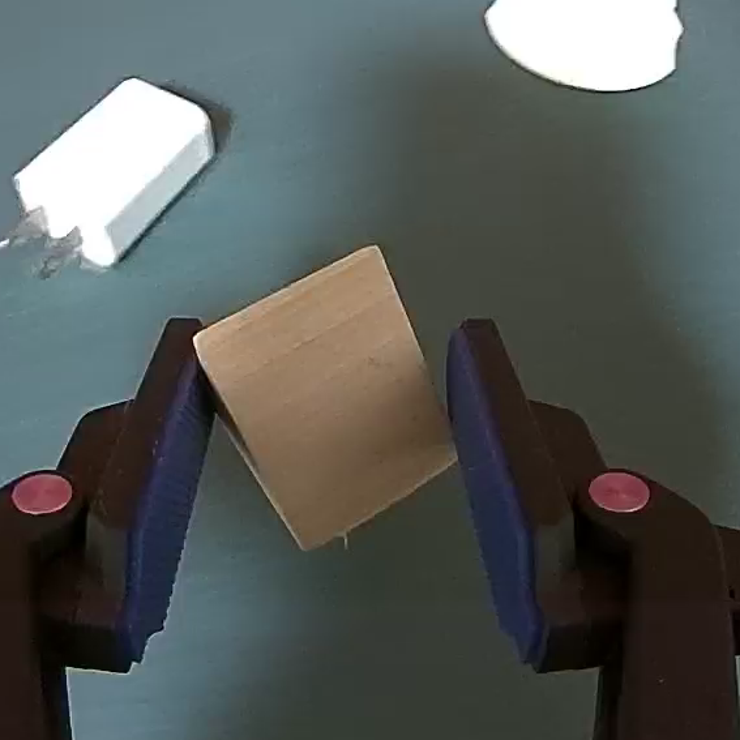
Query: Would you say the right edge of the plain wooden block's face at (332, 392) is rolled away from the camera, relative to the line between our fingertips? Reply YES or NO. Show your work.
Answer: Normal (right, down, forward): x=0.31, y=0.16, z=-0.94
Line between the fingertips: x=1.00, y=0.00, z=0.05
Result: YES
